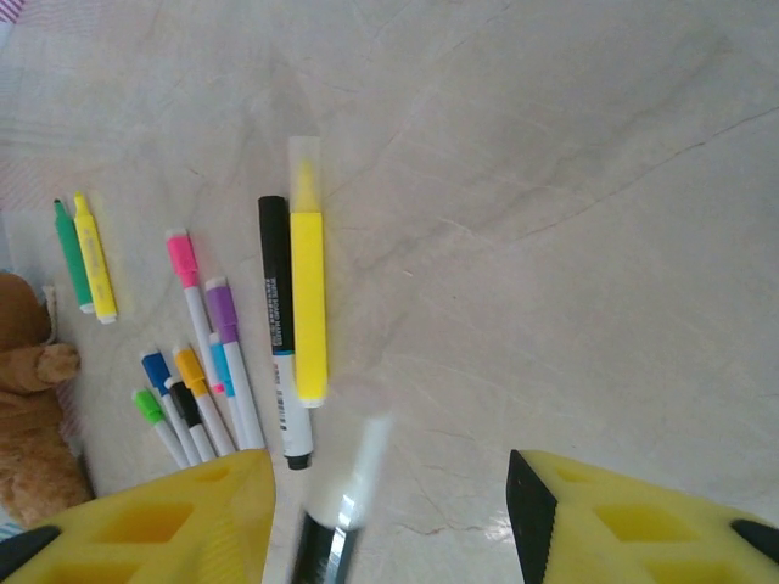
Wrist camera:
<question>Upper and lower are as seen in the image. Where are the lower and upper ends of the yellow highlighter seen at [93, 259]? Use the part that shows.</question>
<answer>[110, 323] and [77, 192]</answer>
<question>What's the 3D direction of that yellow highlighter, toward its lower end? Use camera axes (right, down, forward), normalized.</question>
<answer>[0.31, 0.95, -0.10]</answer>
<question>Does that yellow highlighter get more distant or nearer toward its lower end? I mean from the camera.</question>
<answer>nearer</answer>
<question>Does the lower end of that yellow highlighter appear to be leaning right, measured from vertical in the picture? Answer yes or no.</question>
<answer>yes</answer>
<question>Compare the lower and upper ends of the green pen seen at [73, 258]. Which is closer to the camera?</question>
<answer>lower</answer>
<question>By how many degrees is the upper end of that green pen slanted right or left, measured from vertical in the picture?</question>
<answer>left by 15°</answer>
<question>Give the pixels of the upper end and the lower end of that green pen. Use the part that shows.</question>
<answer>[58, 199] and [88, 314]</answer>
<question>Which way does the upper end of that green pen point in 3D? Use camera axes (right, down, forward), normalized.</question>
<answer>[-0.37, -0.90, 0.21]</answer>
